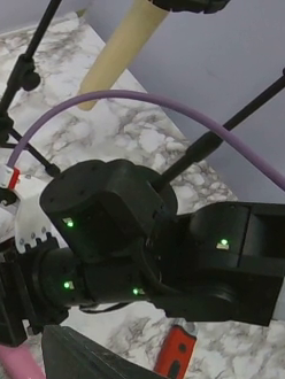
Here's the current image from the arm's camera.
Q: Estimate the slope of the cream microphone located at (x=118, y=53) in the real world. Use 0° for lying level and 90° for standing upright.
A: 86°.
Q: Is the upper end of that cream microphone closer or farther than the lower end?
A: Closer.
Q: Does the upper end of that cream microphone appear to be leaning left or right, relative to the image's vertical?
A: Right.
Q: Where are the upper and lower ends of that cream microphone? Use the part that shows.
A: (x=158, y=3) and (x=84, y=97)
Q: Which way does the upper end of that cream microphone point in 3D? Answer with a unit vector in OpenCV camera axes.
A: x=0.59, y=-0.47, z=-0.66
